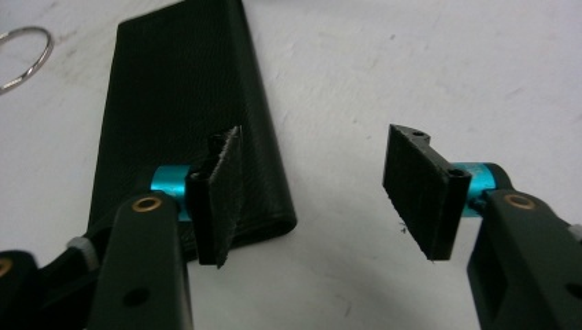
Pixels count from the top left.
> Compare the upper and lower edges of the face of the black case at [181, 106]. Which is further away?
the upper edge
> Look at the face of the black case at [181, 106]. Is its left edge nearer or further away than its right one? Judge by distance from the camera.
further away
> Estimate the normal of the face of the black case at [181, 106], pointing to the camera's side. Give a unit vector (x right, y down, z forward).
[-0.22, -0.47, -0.85]
